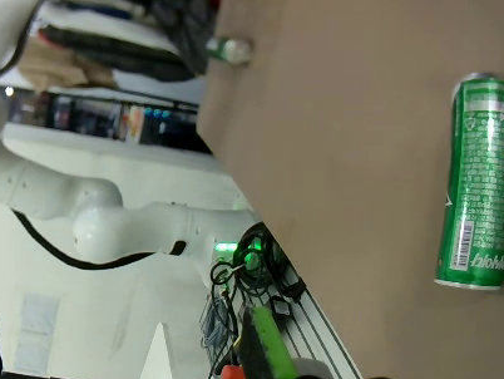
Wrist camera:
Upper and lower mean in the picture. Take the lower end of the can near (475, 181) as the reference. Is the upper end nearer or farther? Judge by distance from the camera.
farther
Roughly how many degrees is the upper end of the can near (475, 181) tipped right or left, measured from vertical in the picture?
3° right
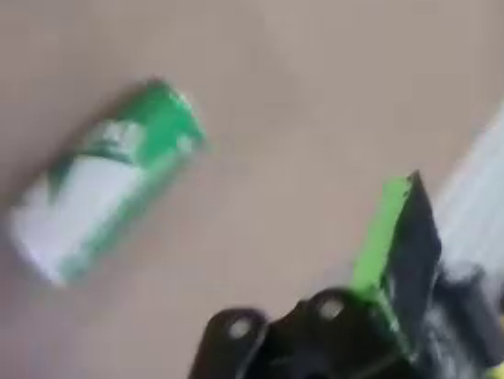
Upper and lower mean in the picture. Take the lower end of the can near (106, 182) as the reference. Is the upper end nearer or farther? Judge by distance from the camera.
farther
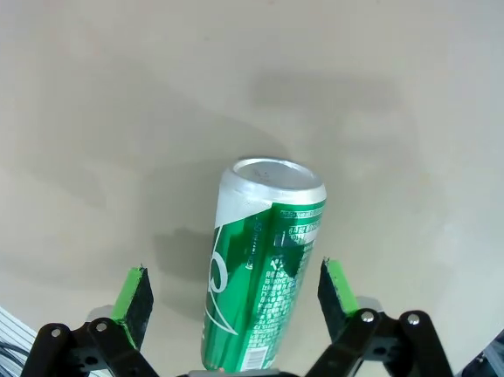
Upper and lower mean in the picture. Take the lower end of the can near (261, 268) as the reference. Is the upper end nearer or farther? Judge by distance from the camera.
nearer
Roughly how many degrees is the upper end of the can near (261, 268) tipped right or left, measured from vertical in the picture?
13° right
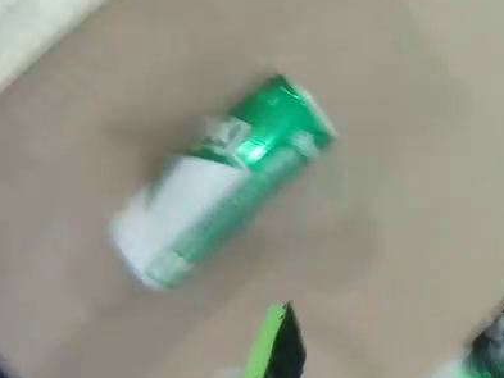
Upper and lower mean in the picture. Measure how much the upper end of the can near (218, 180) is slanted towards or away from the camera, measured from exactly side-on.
4° towards
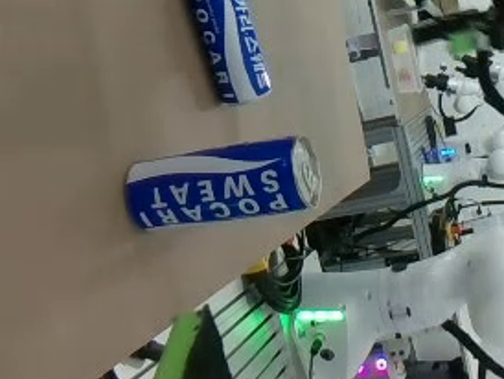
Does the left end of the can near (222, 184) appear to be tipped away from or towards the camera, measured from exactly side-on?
away
